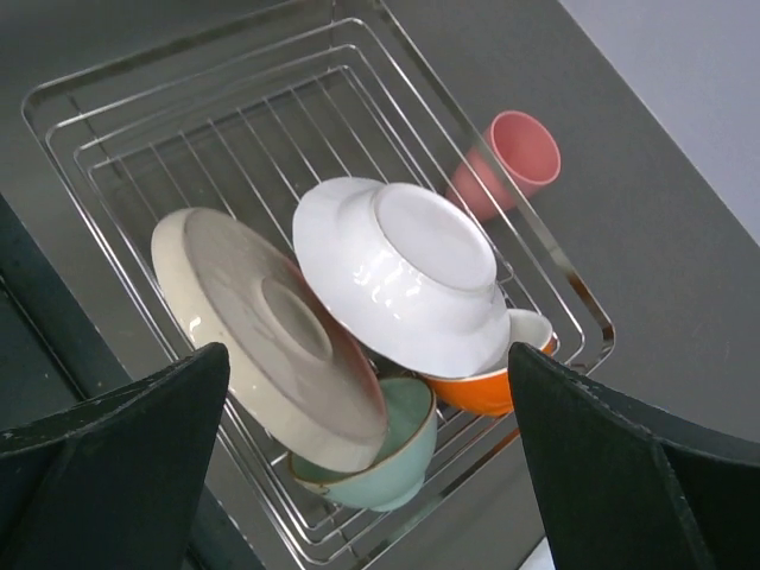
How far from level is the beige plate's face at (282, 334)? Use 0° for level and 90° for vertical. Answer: 55 deg
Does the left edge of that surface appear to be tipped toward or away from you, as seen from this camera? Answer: Toward
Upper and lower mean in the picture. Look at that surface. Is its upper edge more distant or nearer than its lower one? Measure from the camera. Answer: More distant
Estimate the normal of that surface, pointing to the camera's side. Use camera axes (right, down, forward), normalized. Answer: (0.77, -0.58, -0.25)
